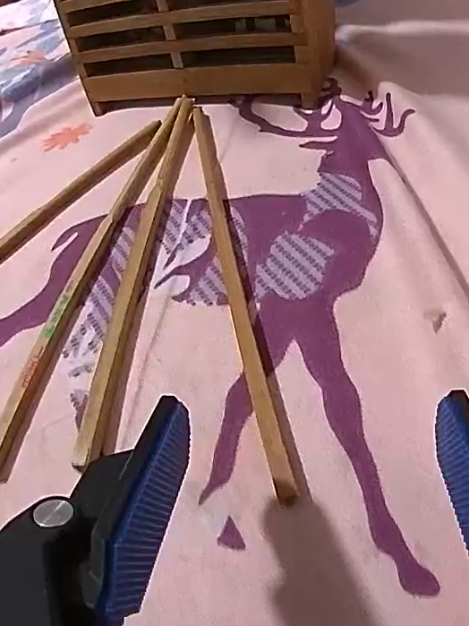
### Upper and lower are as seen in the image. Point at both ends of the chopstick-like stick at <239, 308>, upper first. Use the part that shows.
<199, 110> and <287, 504>

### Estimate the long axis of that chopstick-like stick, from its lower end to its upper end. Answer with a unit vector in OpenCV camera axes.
x=-0.16, y=-0.74, z=0.66

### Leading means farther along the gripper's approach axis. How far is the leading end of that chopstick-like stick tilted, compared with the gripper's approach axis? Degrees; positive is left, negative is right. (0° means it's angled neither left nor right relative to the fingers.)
17

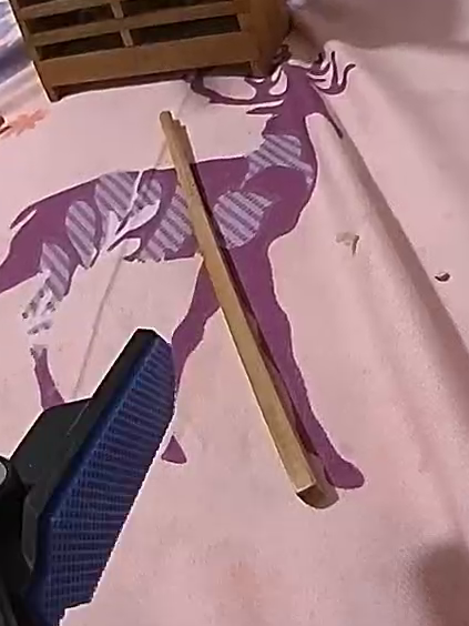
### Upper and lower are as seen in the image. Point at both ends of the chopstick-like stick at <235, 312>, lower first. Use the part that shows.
<317, 507> and <166, 111>

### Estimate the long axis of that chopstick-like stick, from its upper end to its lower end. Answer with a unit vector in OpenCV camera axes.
x=0.25, y=0.67, z=-0.70

